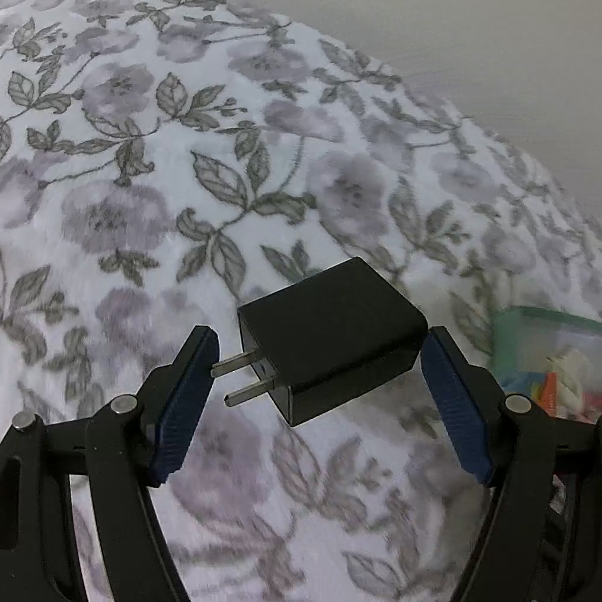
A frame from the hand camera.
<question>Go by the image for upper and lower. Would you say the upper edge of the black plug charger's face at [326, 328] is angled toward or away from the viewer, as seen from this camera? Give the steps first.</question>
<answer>Normal (right, down, forward): [-0.05, -0.53, -0.85]
Result: away</answer>
